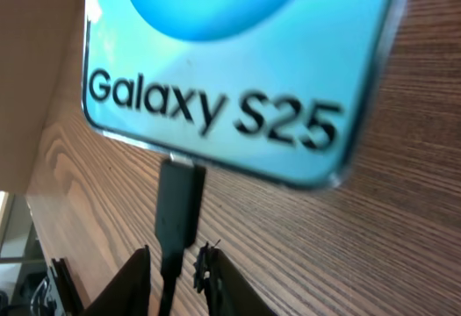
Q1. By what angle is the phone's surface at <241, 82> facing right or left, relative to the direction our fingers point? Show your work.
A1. Normal (right, down, forward): x=-0.38, y=0.13, z=-0.92
Fingers: x=-0.15, y=-0.42, z=0.90
Result: Left by 33 degrees.

